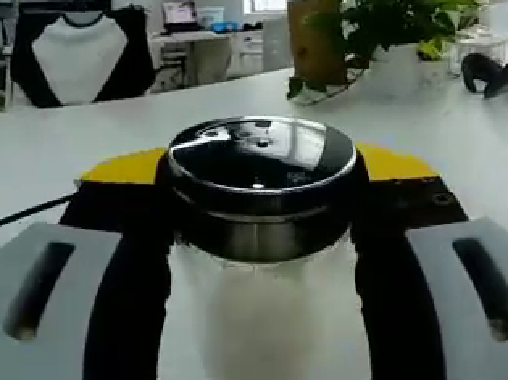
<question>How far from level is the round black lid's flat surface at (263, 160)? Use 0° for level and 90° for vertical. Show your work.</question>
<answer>Normal (right, down, forward): [-0.03, -0.80, -0.59]
Up: [-0.07, -0.85, -0.51]
Result: 6°</answer>
